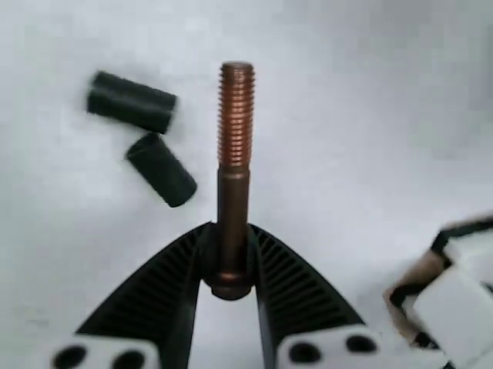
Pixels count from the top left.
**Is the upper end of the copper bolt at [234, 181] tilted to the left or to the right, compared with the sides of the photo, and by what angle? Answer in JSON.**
{"direction": "right", "degrees": 2}

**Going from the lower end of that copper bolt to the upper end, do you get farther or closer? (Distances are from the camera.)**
Closer

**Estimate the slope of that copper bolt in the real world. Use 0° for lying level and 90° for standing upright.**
13°

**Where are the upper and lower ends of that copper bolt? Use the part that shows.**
[238, 62] and [230, 299]

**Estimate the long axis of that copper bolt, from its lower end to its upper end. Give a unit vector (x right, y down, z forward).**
(0.04, -0.96, -0.28)

